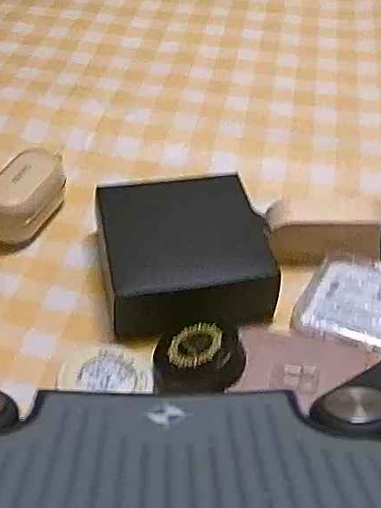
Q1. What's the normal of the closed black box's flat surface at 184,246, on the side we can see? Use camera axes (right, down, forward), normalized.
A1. [0.02, -0.67, -0.74]

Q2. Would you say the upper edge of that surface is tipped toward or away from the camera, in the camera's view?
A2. Away.

